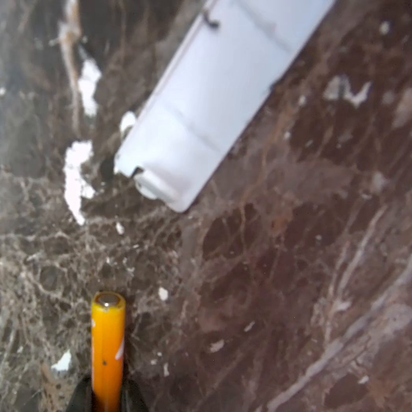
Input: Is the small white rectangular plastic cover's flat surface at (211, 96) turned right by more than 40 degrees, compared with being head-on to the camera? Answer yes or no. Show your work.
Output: Normal (right, down, forward): [0.42, 0.14, -0.90]
Result: No
